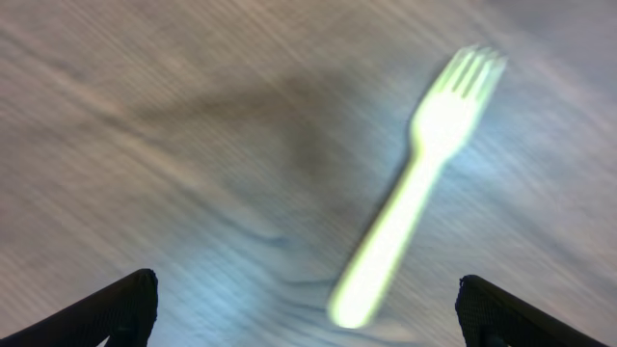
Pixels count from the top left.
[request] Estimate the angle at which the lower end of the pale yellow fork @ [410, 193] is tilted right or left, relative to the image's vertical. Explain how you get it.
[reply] Ends: lower [343, 329]; upper [481, 46]
Result: 26° left.
